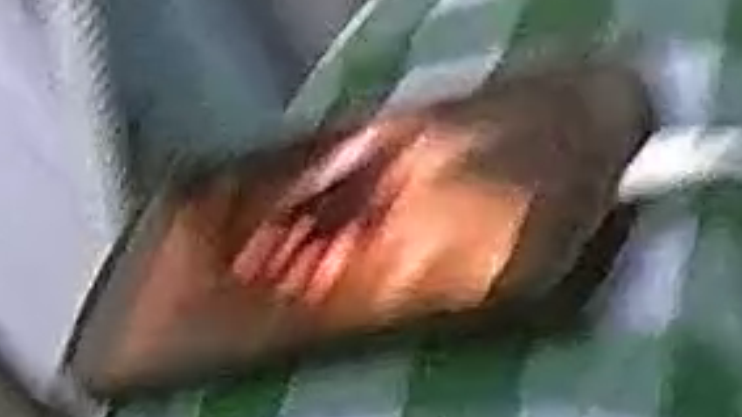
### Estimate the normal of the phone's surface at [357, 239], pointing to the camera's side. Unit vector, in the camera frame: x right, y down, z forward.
(-0.49, -0.71, -0.50)

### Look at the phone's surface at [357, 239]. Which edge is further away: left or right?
left

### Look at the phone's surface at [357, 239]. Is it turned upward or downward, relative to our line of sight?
up

